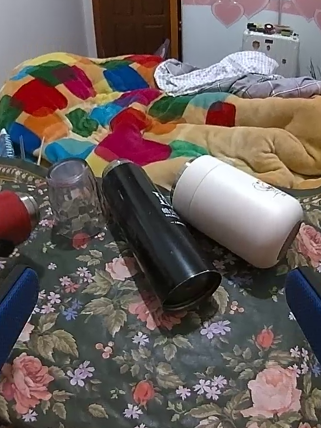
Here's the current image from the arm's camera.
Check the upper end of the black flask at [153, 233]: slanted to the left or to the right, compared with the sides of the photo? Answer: To the left.
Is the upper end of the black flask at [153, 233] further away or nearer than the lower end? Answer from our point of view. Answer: Further away.
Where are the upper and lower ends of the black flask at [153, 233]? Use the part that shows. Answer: [112, 161] and [196, 305]
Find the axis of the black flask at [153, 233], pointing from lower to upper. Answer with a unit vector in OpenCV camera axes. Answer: (-0.41, -0.64, 0.65)
